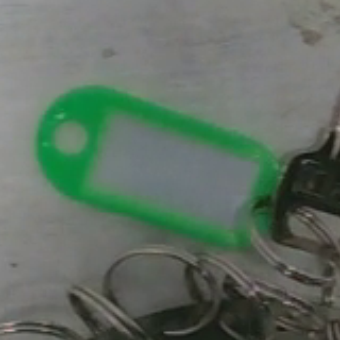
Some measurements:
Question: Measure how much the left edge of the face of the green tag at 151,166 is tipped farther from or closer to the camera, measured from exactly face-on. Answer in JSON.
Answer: {"direction": "closer", "degrees": 7}

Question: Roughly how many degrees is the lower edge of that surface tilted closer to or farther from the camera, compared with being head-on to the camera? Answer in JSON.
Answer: {"direction": "farther", "degrees": 10}

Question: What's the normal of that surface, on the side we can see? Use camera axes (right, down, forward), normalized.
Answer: x=0.13, y=0.17, z=-0.98

